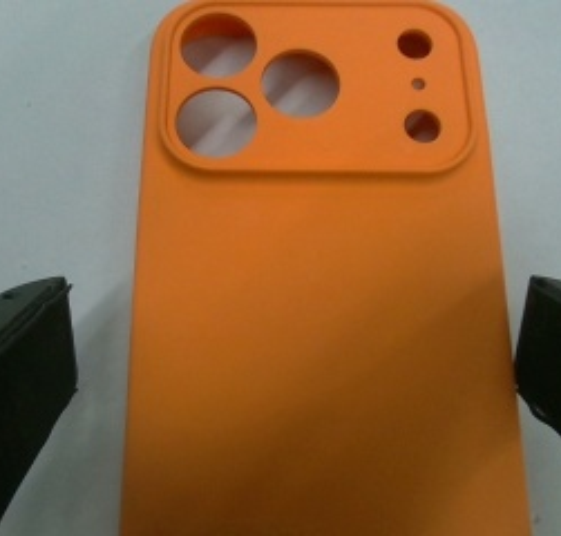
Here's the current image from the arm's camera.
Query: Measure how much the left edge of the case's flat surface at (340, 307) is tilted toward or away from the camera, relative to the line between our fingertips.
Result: 0 deg
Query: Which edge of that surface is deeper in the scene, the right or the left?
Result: right
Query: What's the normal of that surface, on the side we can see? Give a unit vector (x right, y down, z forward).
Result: x=0.08, y=-0.19, z=-0.98
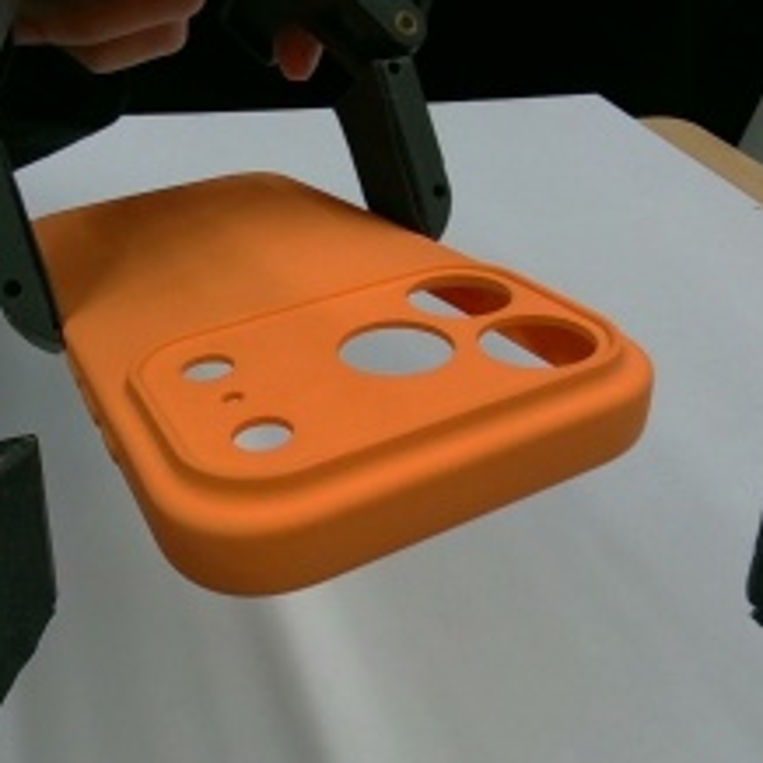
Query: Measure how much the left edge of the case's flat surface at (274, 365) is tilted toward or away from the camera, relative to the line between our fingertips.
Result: away by 5 deg
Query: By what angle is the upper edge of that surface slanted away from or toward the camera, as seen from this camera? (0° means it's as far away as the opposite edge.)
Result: away by 62 deg
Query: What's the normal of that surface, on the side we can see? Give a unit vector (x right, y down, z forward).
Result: x=-0.05, y=-0.87, z=-0.50
